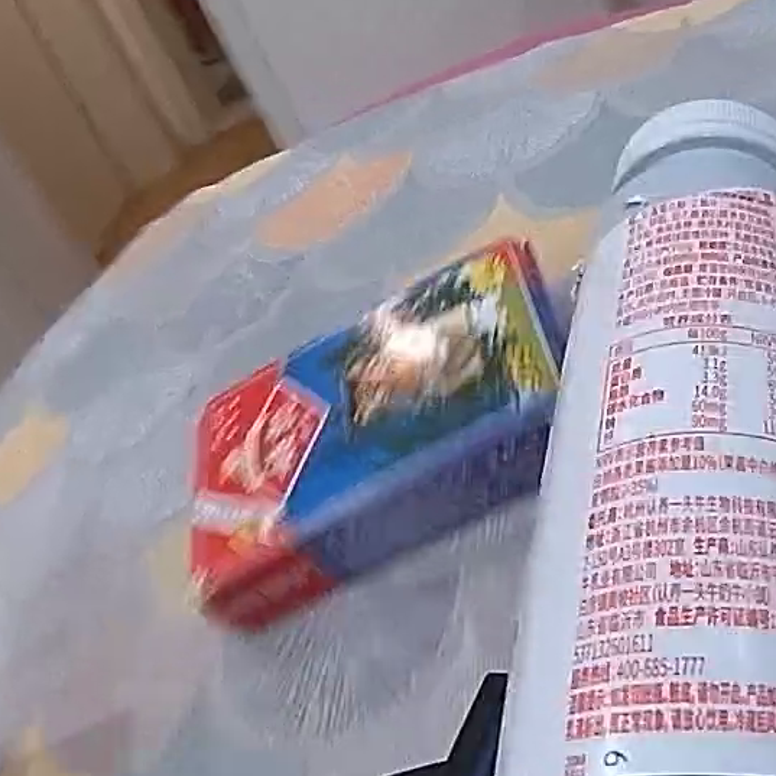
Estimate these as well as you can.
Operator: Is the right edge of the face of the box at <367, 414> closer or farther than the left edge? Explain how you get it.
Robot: Normal (right, down, forward): x=-0.50, y=-0.62, z=-0.61
Result: closer
